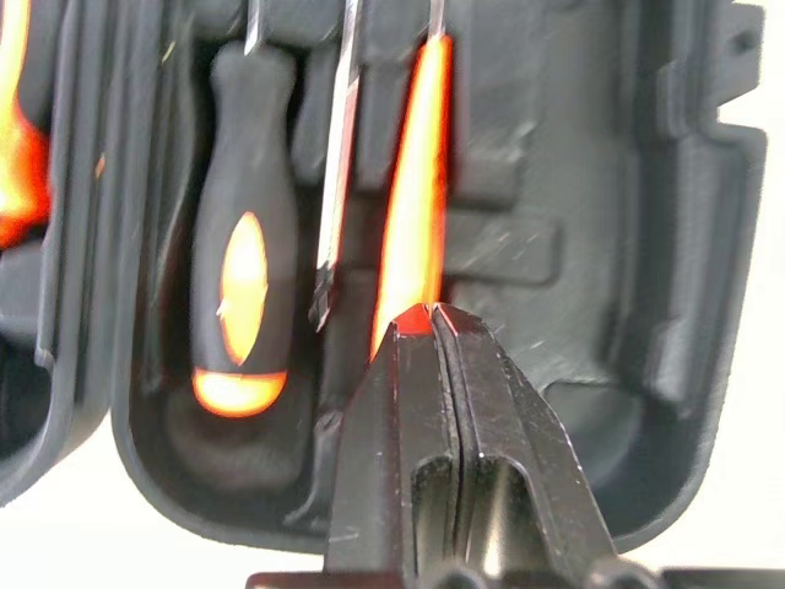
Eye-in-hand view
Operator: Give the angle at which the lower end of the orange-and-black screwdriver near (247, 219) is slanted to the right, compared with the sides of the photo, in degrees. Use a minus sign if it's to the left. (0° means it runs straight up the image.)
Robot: -3
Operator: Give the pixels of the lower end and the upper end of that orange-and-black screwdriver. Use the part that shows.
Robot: (239, 416) and (257, 0)
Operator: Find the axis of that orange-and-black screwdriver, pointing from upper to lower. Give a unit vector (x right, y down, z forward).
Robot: x=-0.03, y=1.00, z=-0.05
